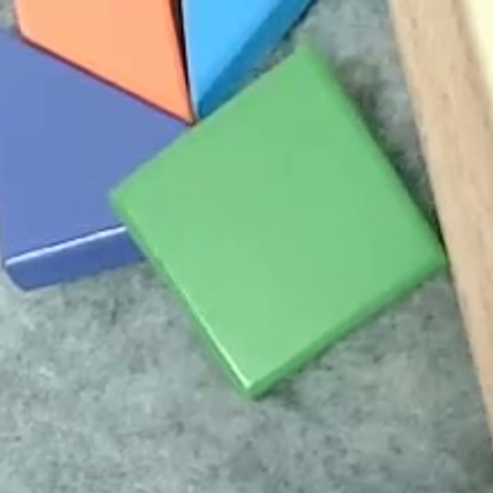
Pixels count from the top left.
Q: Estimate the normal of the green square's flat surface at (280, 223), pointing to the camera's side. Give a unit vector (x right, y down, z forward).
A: x=-0.05, y=-0.30, z=-0.95
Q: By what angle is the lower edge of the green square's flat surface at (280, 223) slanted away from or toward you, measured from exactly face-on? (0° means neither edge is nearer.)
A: 19° toward
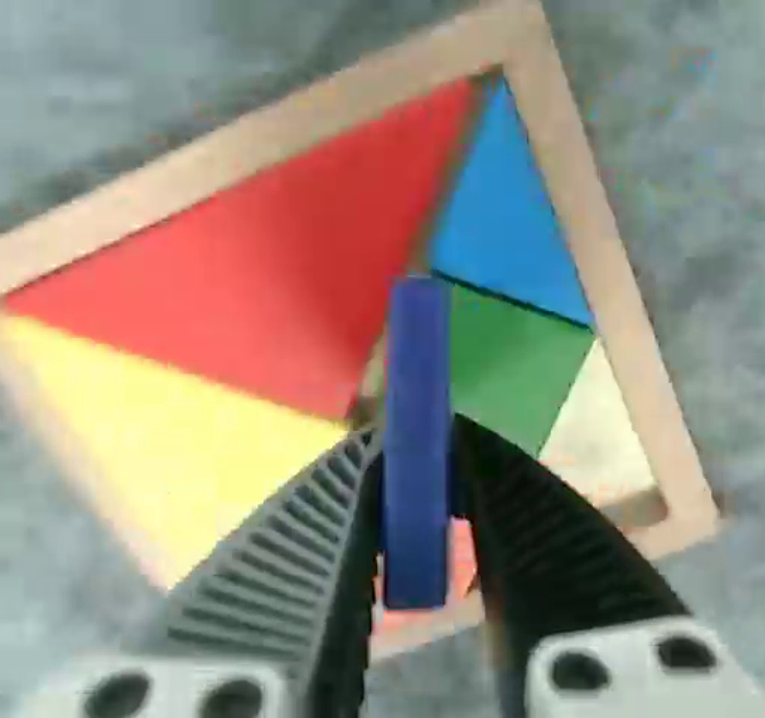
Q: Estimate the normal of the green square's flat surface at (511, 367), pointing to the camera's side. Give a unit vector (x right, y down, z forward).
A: x=-0.12, y=0.40, z=-0.91
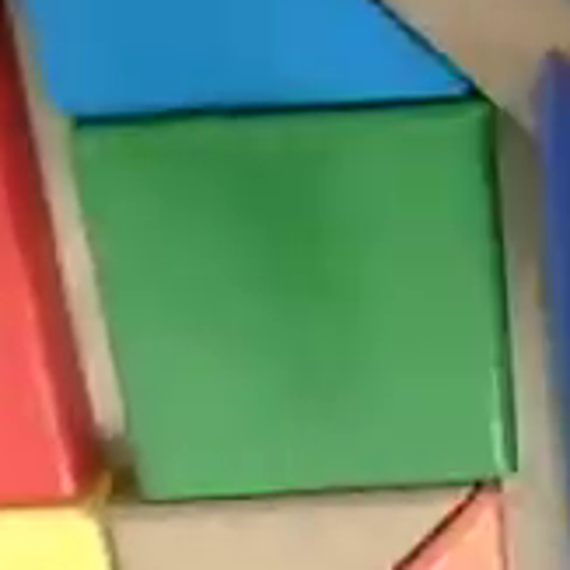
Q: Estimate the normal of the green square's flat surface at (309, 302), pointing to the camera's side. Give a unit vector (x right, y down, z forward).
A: x=-0.16, y=0.38, z=-0.91
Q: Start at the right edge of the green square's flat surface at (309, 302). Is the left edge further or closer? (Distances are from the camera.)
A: Further
